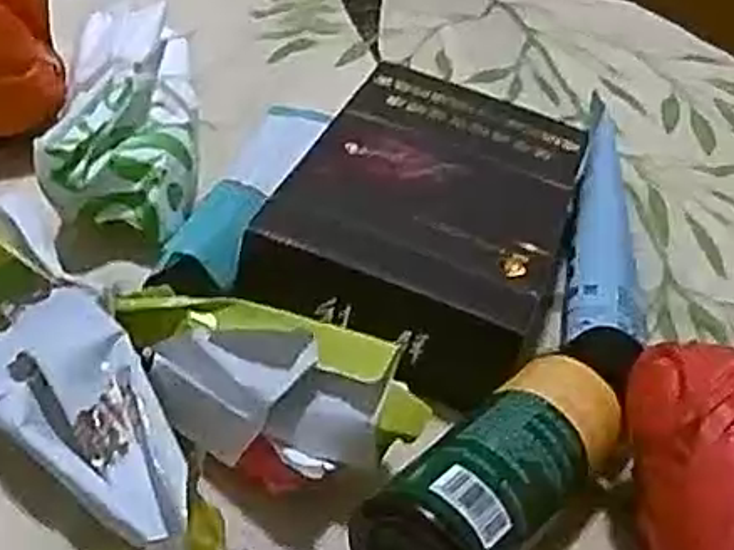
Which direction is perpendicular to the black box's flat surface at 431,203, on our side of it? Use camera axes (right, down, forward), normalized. (0.20, -0.77, -0.61)
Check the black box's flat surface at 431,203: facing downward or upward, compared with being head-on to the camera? upward
